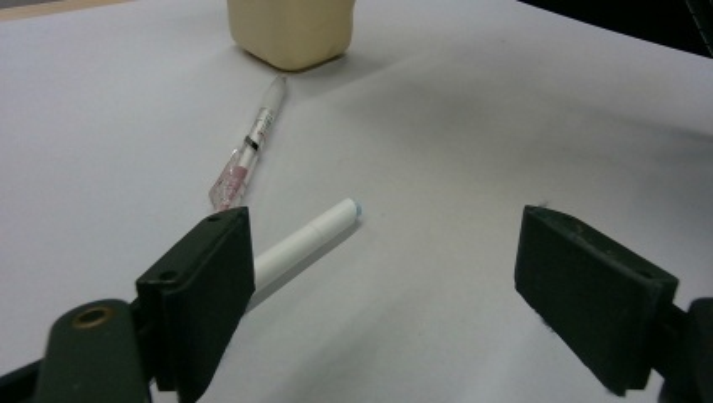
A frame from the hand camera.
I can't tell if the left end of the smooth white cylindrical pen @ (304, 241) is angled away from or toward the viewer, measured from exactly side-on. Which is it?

Toward the viewer.

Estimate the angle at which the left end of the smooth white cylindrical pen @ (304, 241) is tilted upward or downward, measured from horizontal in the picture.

34° downward.

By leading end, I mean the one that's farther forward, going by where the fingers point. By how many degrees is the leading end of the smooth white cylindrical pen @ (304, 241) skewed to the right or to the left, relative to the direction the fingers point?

47° to the right.

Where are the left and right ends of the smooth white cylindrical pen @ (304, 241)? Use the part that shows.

(247, 280) and (359, 205)

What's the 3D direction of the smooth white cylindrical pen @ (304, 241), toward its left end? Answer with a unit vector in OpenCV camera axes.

[-0.71, 0.47, -0.53]

